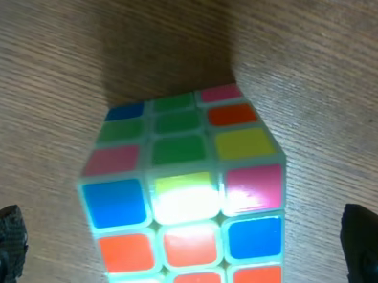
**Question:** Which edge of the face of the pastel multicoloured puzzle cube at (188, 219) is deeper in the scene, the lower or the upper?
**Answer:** lower

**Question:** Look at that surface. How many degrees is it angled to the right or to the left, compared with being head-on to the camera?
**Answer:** 3 deg right

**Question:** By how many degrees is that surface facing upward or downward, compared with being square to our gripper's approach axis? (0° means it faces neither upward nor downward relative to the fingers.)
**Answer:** 3 deg up

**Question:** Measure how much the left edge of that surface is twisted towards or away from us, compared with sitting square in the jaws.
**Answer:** 1 deg towards

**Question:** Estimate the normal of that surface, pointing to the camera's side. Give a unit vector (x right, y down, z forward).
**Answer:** (0.05, 0.47, -0.88)

